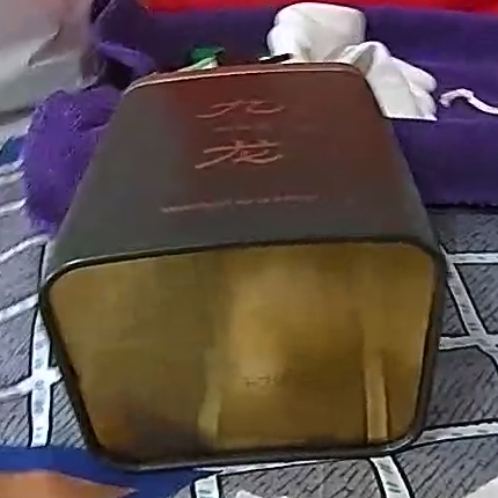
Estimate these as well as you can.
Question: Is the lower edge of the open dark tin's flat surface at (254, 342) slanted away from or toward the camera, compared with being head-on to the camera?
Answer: Away.

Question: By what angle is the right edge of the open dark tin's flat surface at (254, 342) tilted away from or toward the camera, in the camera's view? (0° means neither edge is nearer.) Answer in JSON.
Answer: {"direction": "away", "degrees": 1}

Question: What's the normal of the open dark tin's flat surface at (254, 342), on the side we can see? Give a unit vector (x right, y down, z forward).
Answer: (0.01, 0.54, -0.84)

